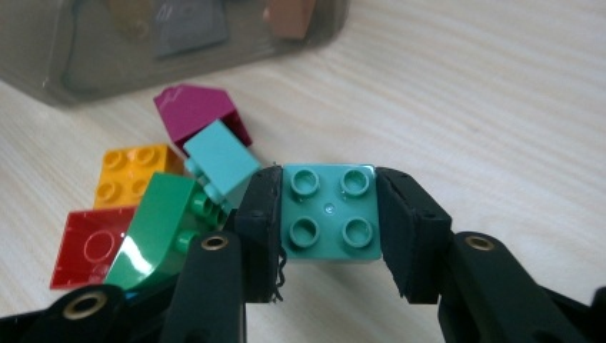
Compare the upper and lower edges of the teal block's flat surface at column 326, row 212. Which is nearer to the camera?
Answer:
The lower edge
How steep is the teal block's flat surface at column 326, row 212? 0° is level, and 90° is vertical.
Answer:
4 degrees
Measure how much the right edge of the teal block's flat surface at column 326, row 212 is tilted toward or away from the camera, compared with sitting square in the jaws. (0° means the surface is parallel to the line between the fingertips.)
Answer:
Toward the camera by 2 degrees
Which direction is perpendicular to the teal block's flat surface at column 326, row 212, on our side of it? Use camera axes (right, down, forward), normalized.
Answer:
[-0.03, -0.38, -0.92]
